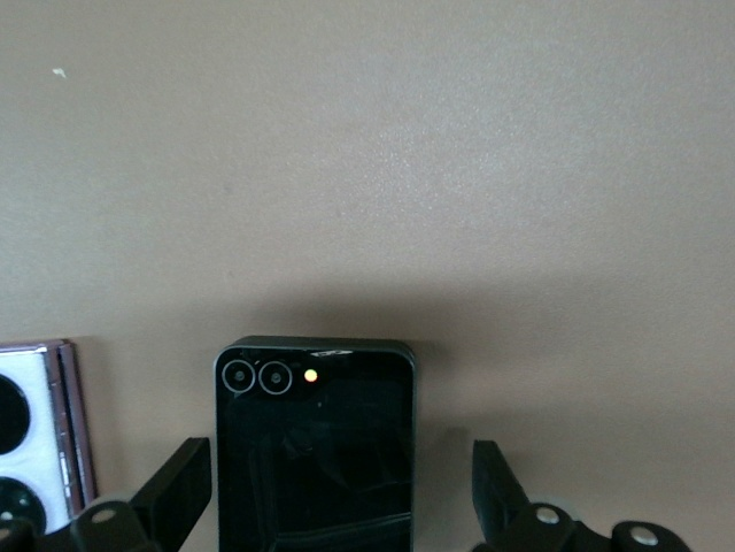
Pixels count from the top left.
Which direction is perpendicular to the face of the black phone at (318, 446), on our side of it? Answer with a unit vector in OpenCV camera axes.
(-0.07, 0.08, -0.99)

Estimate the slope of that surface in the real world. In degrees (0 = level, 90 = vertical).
1°

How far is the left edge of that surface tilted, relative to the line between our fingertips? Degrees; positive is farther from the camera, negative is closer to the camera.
3

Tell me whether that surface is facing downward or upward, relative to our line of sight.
downward

